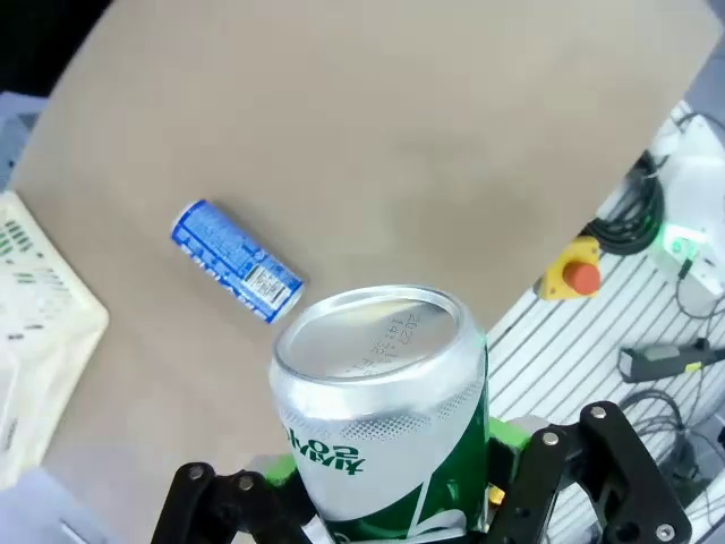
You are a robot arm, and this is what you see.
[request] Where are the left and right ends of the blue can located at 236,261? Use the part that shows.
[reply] 182,213 and 290,308
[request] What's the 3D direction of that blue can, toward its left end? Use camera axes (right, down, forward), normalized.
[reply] (-0.76, -0.64, -0.03)
